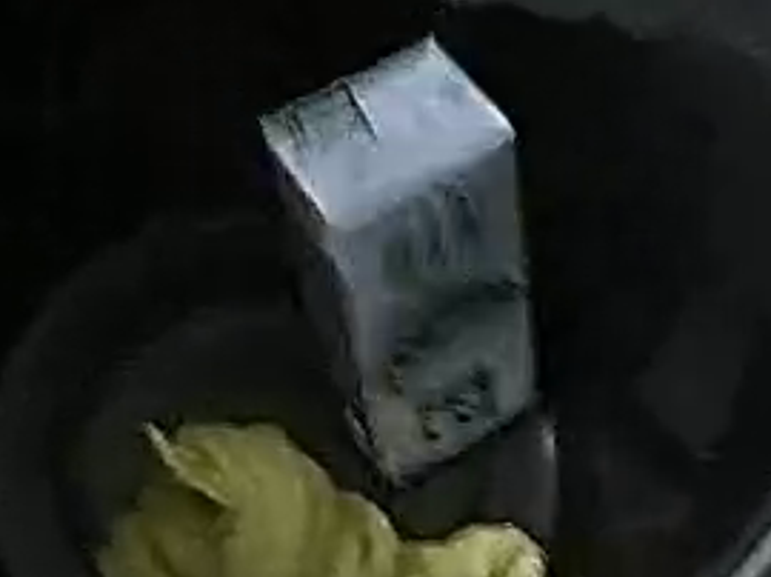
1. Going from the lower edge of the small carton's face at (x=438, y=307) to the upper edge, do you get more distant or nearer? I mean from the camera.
nearer
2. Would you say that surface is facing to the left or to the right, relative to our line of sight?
to the right
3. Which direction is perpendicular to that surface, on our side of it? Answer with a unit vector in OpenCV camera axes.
x=0.47, y=0.67, z=-0.57
